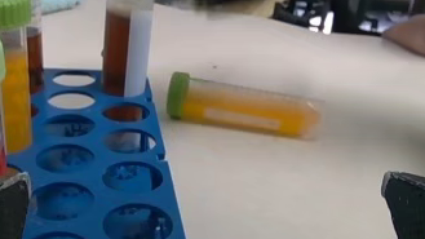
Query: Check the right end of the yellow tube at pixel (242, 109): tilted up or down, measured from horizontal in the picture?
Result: down
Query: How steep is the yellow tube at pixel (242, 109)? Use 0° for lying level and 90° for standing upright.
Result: 1 deg
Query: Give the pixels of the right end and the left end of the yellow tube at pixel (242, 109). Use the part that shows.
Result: (319, 121) and (167, 97)
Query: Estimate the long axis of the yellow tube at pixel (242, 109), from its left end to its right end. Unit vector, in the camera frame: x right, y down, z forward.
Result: [0.99, 0.16, -0.03]
